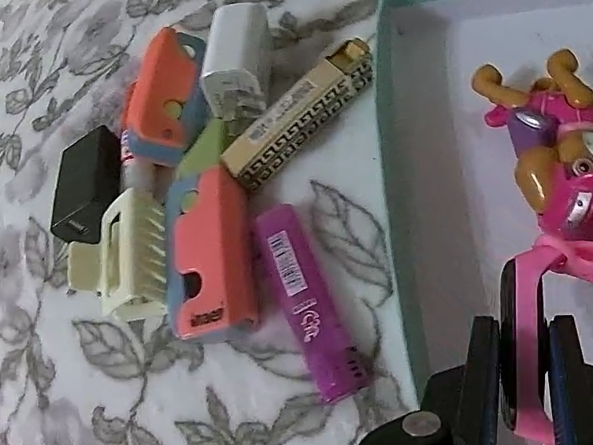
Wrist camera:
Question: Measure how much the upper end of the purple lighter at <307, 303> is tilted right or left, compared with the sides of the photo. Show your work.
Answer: Ends: upper <272, 208>; lower <350, 395>
Result: Left by 23 degrees

